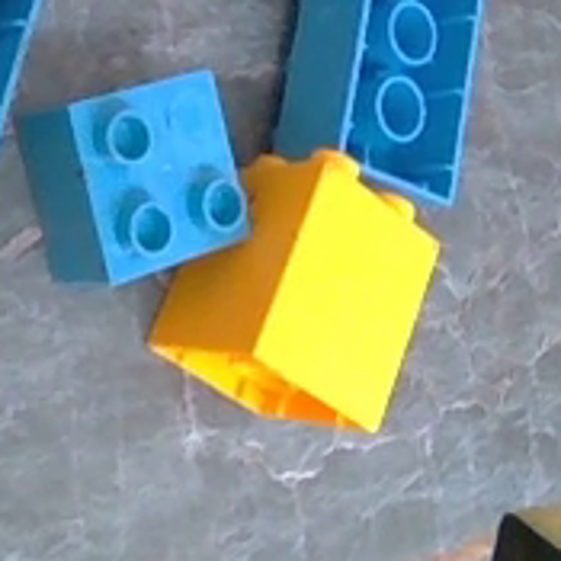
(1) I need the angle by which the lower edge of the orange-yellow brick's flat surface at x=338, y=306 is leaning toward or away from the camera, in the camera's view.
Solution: 2 deg away from the camera
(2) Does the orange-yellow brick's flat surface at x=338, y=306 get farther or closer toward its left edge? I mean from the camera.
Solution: closer
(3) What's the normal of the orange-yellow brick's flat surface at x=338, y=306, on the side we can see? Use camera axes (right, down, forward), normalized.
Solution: (0.66, 0.01, -0.75)
